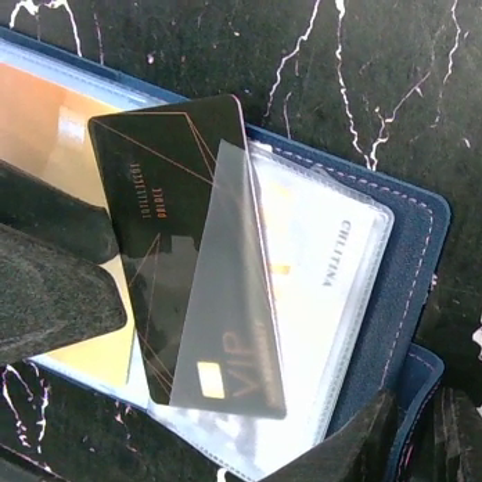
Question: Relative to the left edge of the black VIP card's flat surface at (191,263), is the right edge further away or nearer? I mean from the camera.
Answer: Nearer.

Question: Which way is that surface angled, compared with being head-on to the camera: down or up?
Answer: Down.

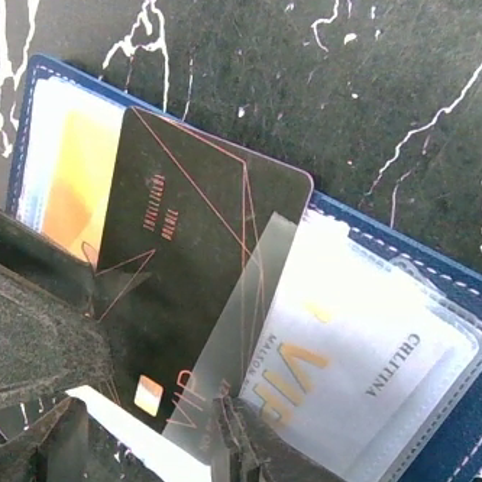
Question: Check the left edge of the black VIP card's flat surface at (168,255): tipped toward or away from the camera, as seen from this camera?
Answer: Away from the camera.

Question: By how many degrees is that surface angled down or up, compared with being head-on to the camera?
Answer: 7° down.

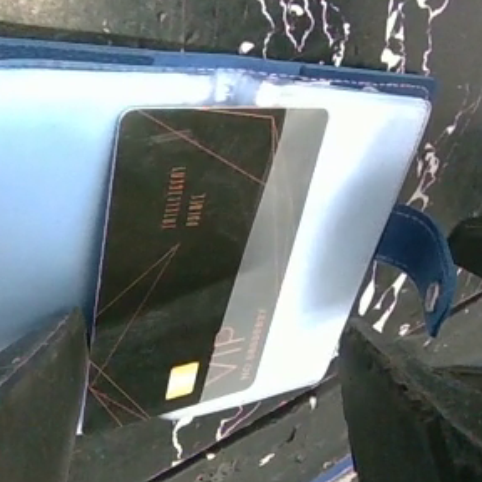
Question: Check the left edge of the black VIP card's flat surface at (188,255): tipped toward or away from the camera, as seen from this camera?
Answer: Toward the camera.

